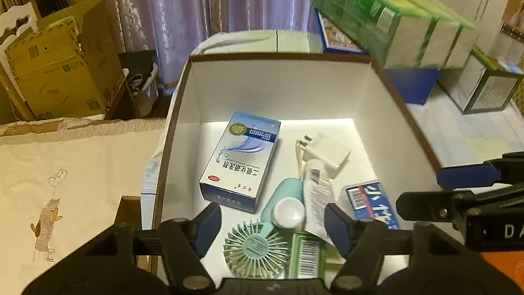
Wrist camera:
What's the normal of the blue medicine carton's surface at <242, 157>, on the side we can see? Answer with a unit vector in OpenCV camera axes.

x=0.06, y=-0.63, z=-0.77

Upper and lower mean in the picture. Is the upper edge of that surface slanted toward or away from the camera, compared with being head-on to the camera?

Away.

